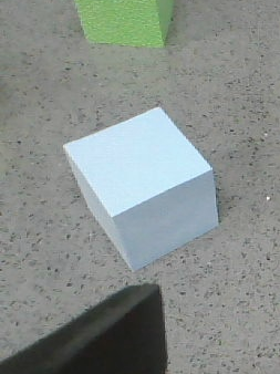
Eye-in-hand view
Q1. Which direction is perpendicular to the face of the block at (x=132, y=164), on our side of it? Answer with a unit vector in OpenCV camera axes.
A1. [-0.16, -0.61, -0.78]

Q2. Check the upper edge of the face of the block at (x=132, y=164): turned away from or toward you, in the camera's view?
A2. Away.

